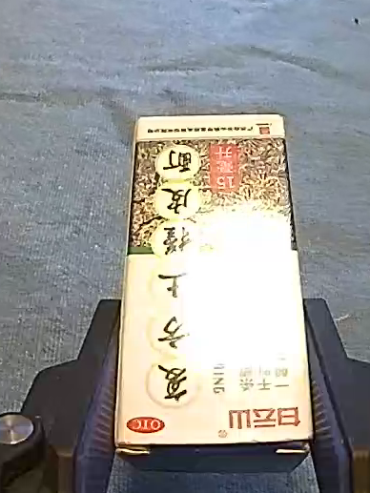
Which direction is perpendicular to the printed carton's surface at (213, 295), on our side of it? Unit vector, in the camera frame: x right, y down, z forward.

(-0.07, -0.49, -0.87)

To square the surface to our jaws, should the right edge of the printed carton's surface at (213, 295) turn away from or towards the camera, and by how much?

Turn it 3° away from the camera.

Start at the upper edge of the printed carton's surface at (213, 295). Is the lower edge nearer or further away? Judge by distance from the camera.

Nearer.

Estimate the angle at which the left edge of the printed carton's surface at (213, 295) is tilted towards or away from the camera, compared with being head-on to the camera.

2° away.

